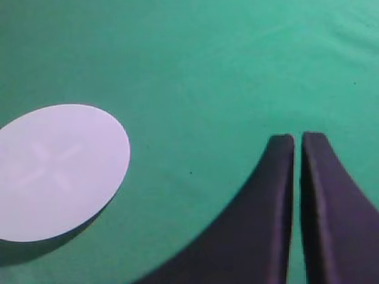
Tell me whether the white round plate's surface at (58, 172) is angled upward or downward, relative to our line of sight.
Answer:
Up
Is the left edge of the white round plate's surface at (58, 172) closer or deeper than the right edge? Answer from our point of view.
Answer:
Deeper
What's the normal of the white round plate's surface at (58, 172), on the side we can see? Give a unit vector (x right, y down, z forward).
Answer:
[-0.14, -0.52, -0.84]
